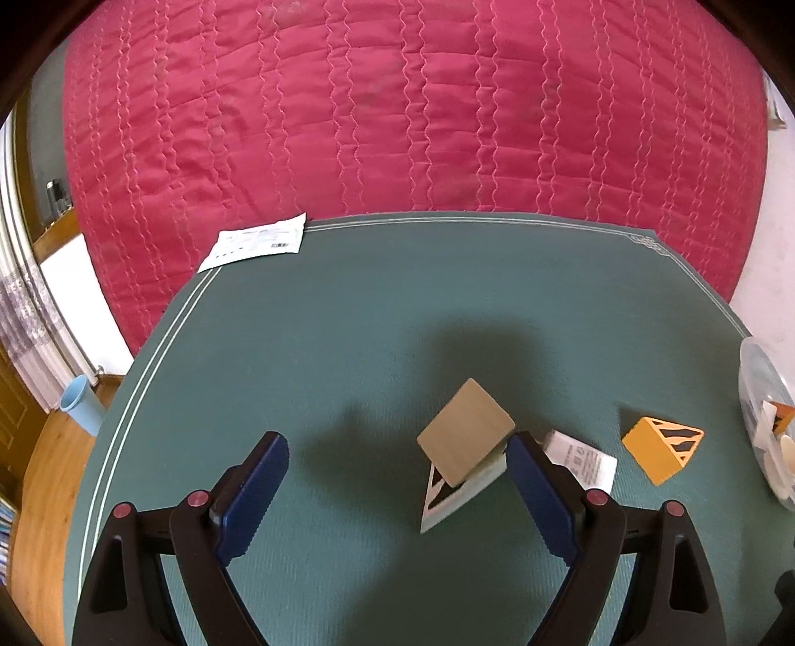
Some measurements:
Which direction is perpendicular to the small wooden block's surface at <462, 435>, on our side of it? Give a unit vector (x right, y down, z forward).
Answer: [-0.63, -0.29, -0.72]
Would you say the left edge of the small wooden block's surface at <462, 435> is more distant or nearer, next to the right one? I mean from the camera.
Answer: More distant
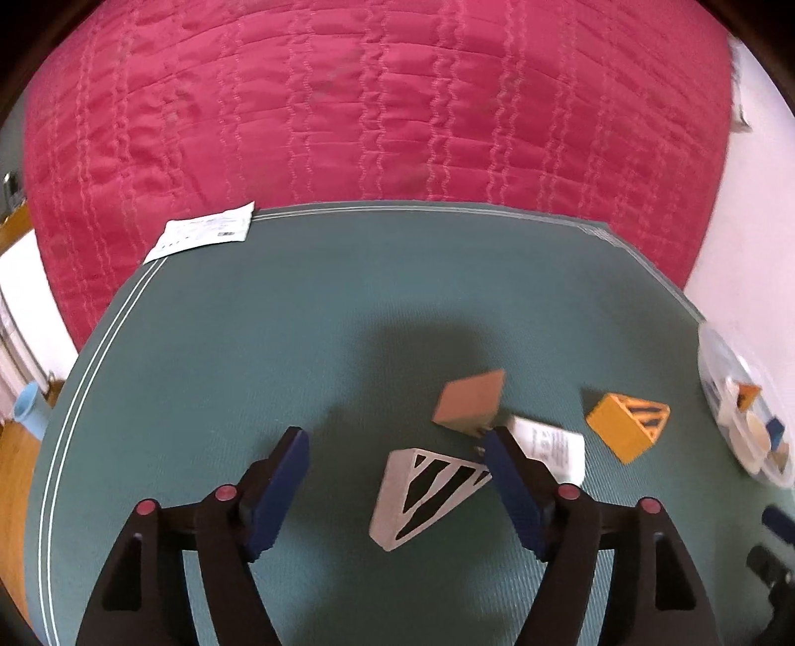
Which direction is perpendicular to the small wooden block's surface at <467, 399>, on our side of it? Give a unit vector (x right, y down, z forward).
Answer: [-0.59, -0.70, -0.40]
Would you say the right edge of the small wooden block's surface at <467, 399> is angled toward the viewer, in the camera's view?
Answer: Yes
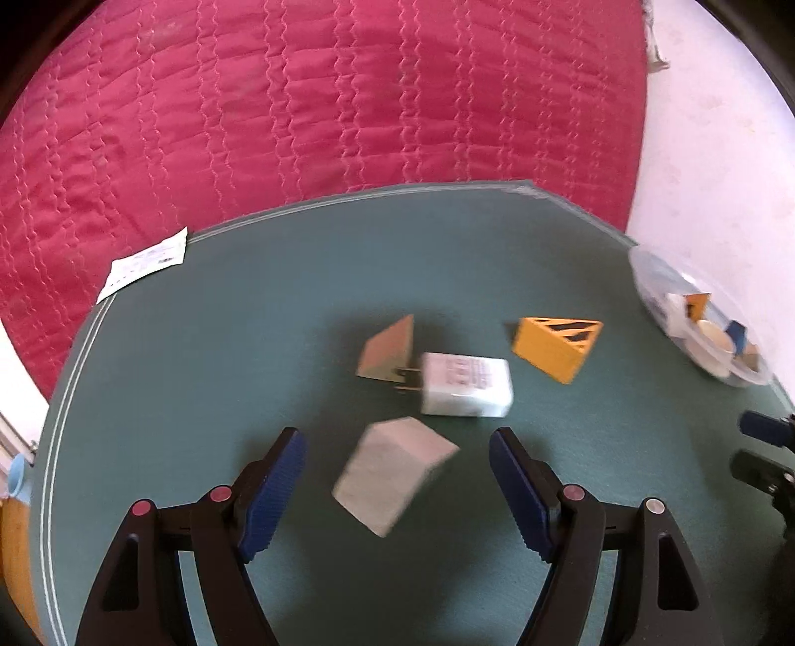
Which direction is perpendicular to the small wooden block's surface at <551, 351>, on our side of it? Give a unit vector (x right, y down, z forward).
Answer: [-0.72, 0.46, -0.52]
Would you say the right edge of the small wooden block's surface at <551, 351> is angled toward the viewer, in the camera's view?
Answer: Yes
